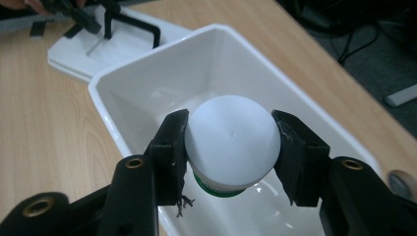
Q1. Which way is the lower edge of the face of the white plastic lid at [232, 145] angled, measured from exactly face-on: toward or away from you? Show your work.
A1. Normal (right, down, forward): (-0.01, -0.45, -0.90)
Result: Toward me

